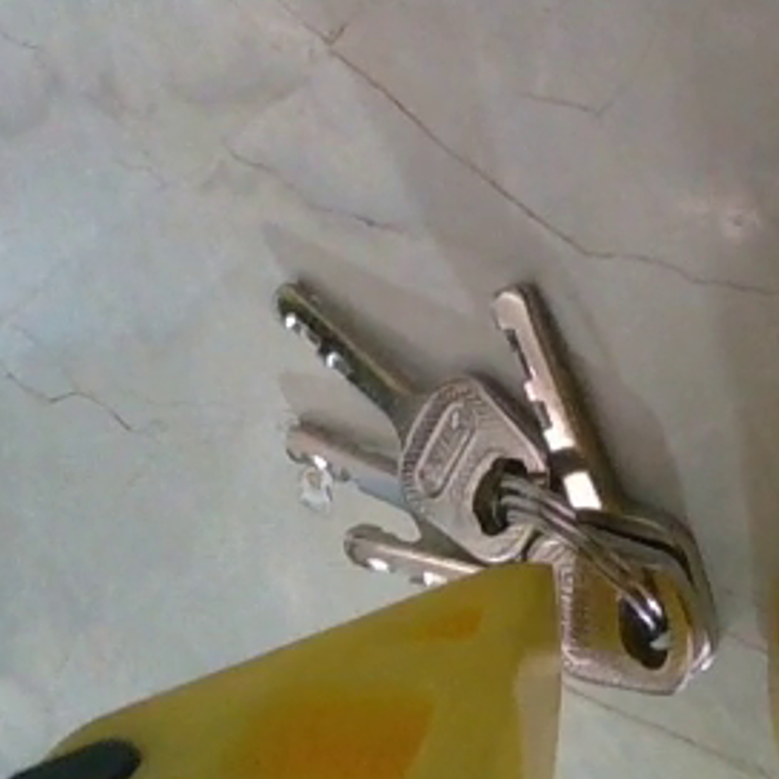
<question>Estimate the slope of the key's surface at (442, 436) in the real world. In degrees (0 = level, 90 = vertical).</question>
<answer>16°.</answer>
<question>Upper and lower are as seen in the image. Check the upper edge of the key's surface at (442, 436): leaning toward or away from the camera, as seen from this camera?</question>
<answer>Toward.</answer>
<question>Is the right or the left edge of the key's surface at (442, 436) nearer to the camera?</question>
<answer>Right.</answer>
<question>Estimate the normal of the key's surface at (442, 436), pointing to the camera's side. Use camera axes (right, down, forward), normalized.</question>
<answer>x=-0.71, y=0.19, z=-0.68</answer>
